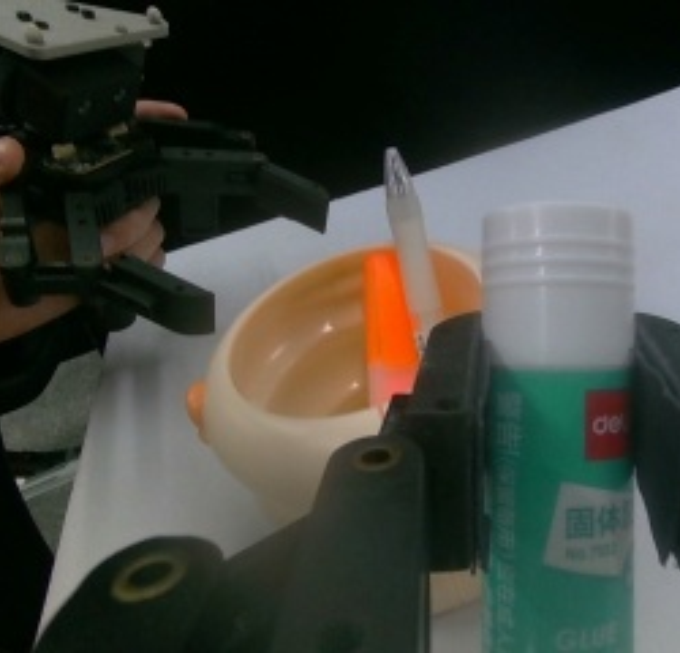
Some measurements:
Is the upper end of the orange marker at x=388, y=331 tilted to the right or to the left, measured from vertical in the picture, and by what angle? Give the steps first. Ends: upper x=381, y=251; lower x=395, y=410
Result: To the left by 5 deg.
